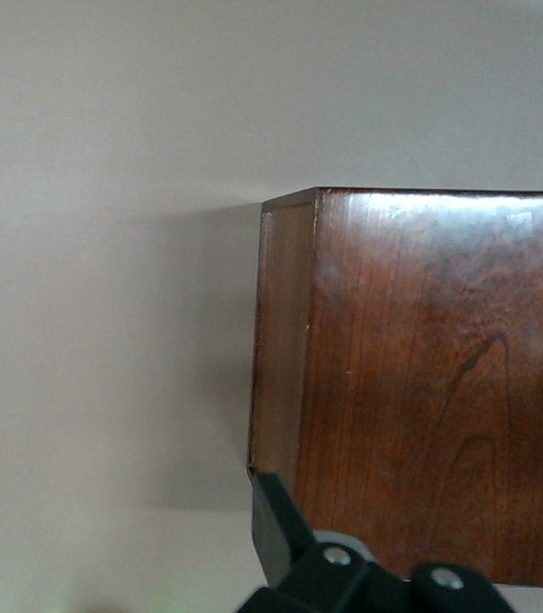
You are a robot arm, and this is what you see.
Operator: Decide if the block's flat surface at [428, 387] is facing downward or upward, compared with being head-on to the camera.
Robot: Down.
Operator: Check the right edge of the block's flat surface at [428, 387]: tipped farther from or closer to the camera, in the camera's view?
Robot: Farther.
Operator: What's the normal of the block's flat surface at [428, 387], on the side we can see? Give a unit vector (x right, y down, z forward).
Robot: [0.21, 0.14, -0.97]
